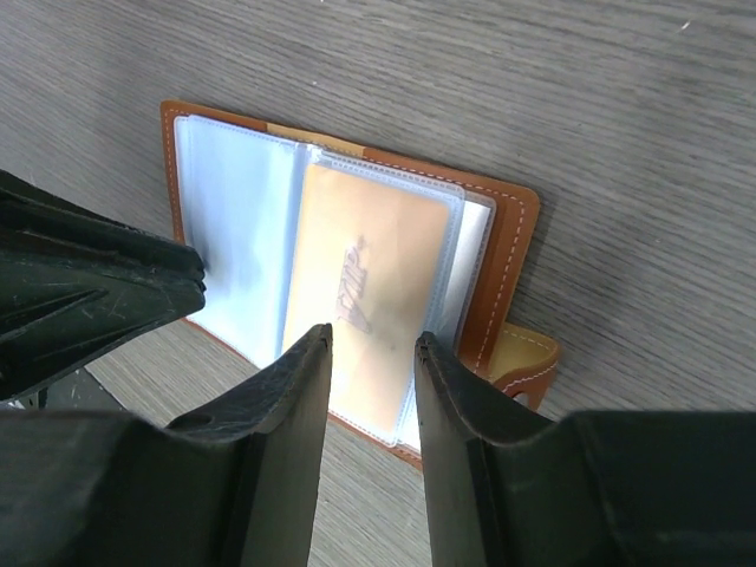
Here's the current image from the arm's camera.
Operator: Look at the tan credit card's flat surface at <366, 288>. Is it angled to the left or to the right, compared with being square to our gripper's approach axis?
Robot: left
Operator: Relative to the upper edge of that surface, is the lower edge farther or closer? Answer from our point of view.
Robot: farther
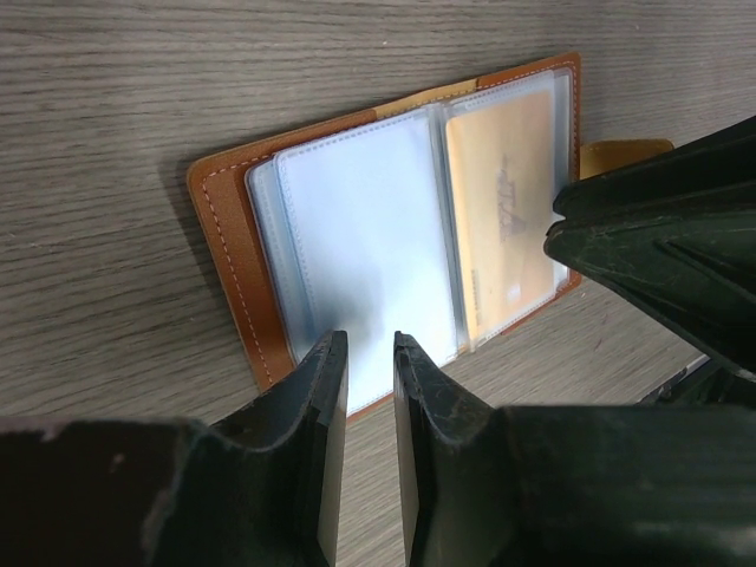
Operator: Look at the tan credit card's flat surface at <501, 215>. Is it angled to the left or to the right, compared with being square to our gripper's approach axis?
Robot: right
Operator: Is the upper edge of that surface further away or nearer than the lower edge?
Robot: nearer
